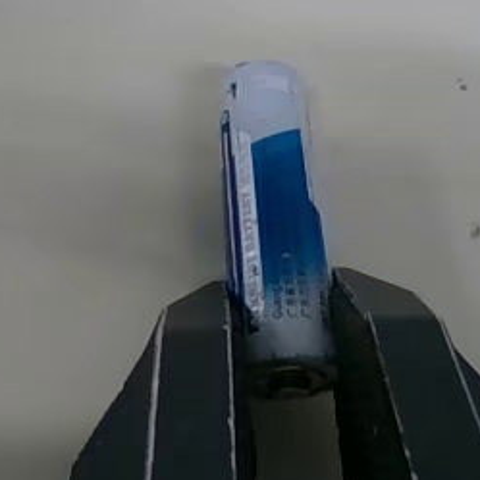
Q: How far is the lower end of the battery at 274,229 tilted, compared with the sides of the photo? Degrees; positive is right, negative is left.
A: 6
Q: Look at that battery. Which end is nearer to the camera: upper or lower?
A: the lower end
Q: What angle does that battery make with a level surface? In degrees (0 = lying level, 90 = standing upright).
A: 4 degrees
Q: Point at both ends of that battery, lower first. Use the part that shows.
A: 290,396 and 256,60
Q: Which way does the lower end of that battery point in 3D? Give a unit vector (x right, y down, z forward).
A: [0.06, 0.81, -0.58]
